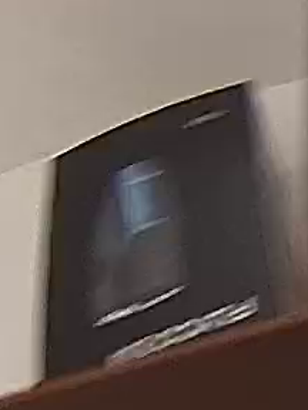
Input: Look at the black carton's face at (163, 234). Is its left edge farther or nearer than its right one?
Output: Farther.
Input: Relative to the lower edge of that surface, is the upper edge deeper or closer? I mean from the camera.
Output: Deeper.
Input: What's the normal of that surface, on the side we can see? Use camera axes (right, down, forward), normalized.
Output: [-0.38, -0.71, -0.60]
